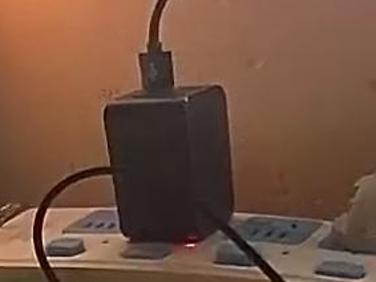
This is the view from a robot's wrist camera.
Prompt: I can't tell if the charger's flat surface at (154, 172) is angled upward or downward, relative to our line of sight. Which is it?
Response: Down

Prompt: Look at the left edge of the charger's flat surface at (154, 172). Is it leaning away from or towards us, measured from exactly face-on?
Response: Away

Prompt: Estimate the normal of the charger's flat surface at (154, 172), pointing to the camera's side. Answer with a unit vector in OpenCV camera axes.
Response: (-0.32, 0.24, -0.92)

